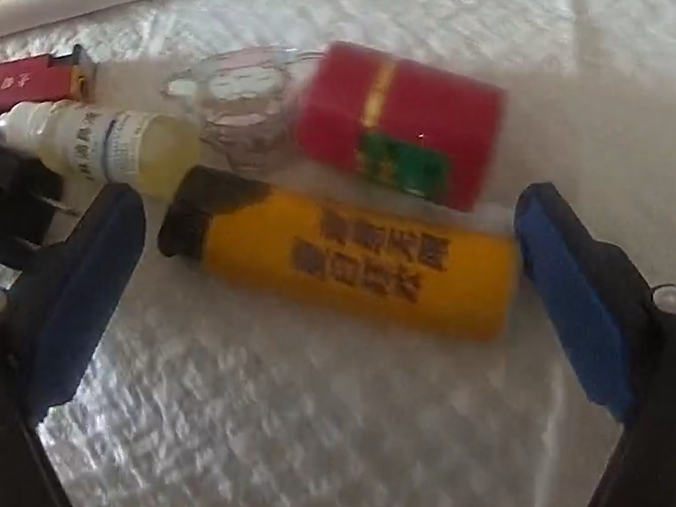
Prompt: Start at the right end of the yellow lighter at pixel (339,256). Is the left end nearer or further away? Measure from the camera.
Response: further away

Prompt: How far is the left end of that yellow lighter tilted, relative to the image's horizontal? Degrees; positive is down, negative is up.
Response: -15

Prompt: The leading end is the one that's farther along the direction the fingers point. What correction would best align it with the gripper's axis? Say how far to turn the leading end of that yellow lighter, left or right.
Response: turn it right by 73°

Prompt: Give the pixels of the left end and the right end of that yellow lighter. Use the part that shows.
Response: (168,204) and (514,294)

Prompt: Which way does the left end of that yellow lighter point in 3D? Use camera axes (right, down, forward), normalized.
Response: (-0.95, -0.26, 0.16)

